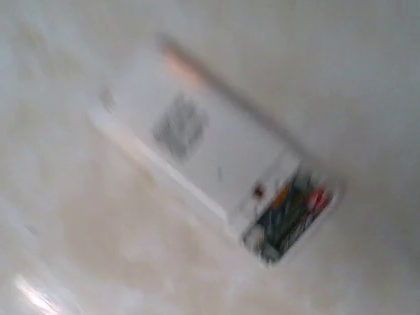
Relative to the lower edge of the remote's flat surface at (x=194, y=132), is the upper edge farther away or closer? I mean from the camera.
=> Farther away.
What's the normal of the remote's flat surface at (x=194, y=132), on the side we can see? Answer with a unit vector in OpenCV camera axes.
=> (-0.09, -0.20, -0.98)
